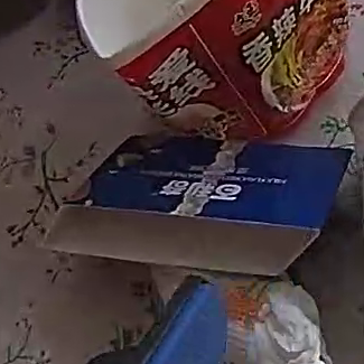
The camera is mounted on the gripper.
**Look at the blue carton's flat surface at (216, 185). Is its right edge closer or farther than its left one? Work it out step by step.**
Normal (right, down, forward): [-0.14, -0.87, -0.46]
Result: closer

